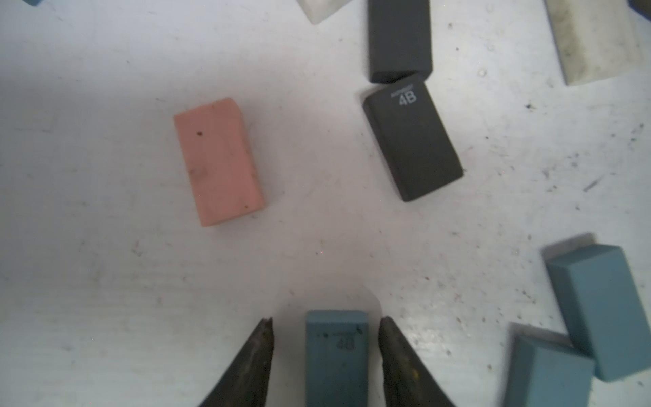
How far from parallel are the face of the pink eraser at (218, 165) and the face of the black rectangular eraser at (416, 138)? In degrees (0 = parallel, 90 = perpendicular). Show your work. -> Normal (right, down, forward): x=0.00, y=-0.02, z=-1.00
Other normal: x=-0.02, y=-0.01, z=-1.00
Result: 1 degree
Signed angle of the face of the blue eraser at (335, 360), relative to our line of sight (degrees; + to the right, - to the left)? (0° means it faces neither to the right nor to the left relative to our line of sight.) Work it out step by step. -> Normal (right, down, forward): x=0.00, y=-0.05, z=-1.00
Result: 2
